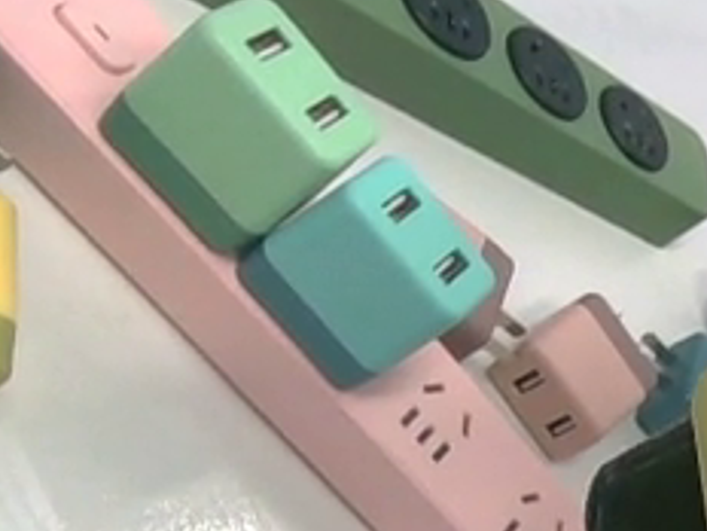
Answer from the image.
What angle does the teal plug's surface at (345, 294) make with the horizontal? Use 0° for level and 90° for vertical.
87°
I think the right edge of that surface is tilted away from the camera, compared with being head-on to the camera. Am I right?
no
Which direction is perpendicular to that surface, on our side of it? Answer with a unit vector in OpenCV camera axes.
[-0.49, 0.41, -0.77]
